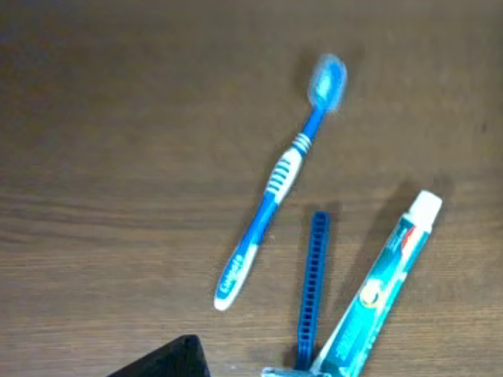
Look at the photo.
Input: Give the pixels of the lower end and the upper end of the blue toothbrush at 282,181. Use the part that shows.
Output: 216,308 and 344,61
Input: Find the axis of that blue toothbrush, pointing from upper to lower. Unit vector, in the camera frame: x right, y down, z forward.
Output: x=-0.44, y=0.90, z=-0.02
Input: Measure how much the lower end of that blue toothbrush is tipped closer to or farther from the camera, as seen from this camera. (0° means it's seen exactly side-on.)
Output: 4° closer.
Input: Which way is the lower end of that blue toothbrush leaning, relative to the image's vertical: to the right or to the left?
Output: Left.
